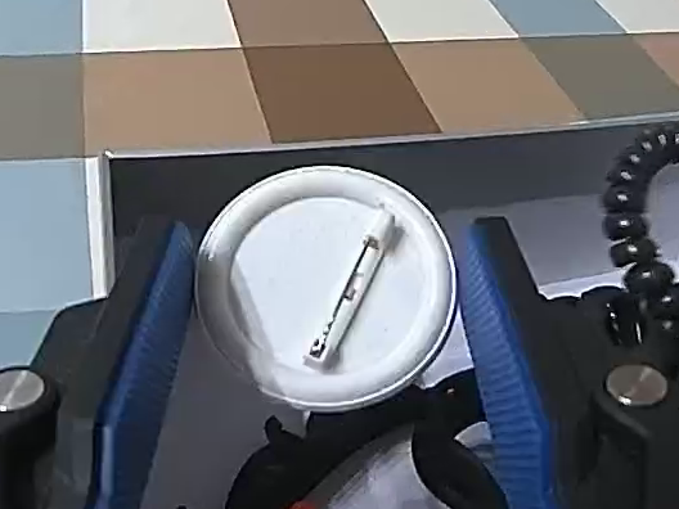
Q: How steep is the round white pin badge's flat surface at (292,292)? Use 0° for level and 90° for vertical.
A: 23 degrees
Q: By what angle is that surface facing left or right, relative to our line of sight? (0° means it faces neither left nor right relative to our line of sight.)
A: left by 3 degrees
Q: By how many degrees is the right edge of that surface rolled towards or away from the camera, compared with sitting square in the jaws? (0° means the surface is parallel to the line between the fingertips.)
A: towards by 2 degrees
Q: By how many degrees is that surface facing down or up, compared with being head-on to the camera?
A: up by 18 degrees
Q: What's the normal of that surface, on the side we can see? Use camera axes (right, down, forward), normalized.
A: [0.00, -0.35, -0.94]
